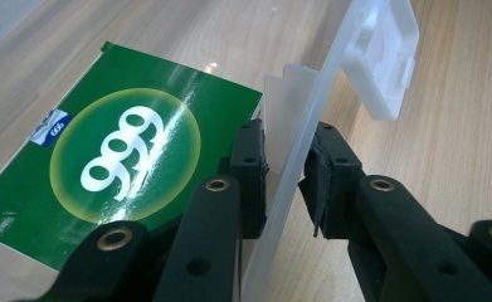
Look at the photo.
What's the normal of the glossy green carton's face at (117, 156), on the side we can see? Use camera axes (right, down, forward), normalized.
(-0.04, -0.39, -0.92)
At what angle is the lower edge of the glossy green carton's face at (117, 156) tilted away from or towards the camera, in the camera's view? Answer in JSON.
{"direction": "towards", "degrees": 24}
